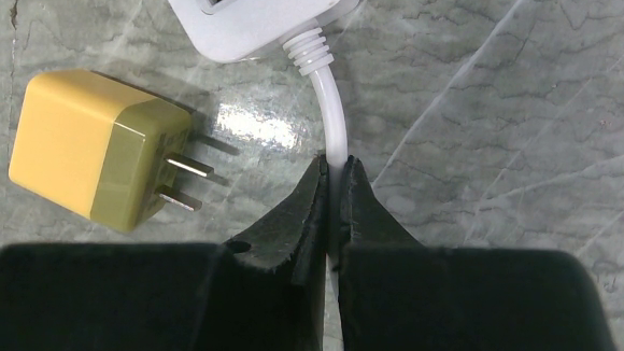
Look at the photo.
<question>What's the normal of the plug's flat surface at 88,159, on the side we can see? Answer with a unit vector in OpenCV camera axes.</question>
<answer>(-0.21, 0.31, -0.93)</answer>
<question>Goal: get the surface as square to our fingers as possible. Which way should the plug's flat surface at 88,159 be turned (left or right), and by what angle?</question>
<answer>Turn it right by 8°</answer>
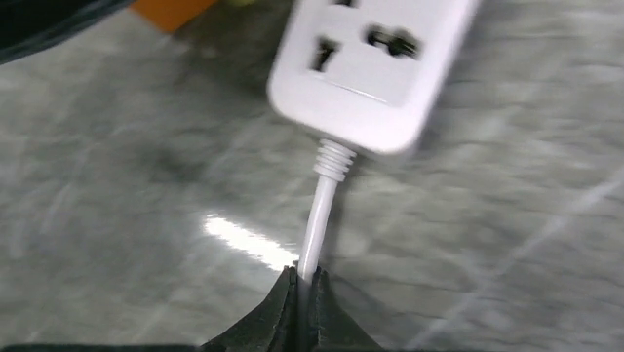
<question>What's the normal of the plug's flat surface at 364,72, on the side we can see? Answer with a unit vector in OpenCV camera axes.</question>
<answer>(-0.26, -0.07, -0.96)</answer>
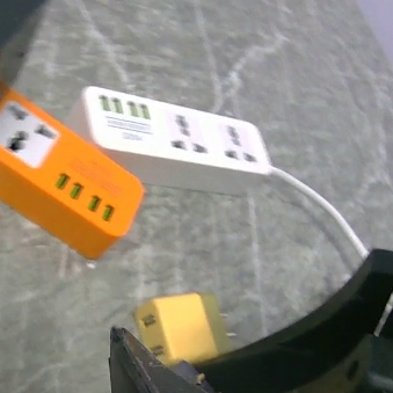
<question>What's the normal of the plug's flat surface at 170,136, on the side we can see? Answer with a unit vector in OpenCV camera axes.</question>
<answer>(0.62, -0.49, -0.61)</answer>
